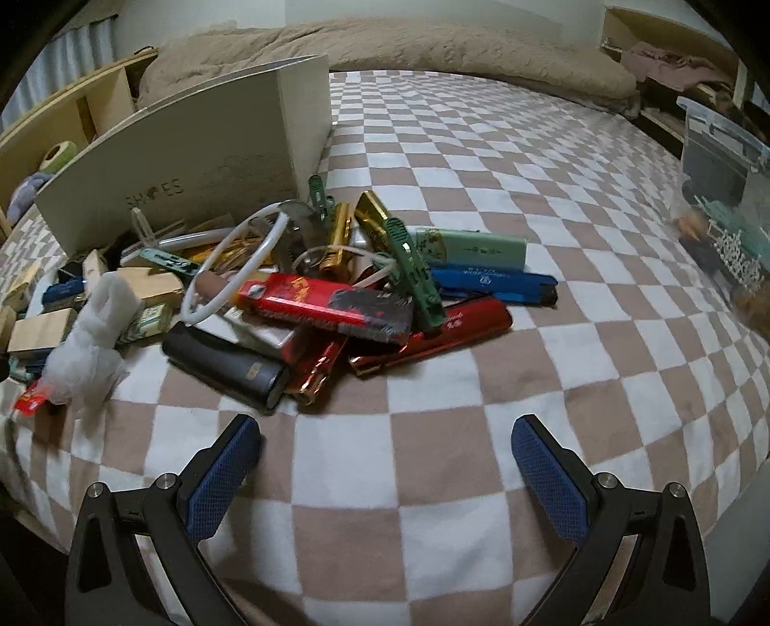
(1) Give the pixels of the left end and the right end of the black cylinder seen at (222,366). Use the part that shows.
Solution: (163,336) and (284,394)
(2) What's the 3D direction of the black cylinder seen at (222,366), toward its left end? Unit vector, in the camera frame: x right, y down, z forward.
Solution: x=-0.94, y=-0.25, z=0.21
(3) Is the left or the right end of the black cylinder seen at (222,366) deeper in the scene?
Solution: left
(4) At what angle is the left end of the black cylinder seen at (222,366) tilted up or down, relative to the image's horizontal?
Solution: 26° up
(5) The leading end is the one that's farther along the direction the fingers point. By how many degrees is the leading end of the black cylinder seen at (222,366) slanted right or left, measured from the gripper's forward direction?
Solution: 75° left
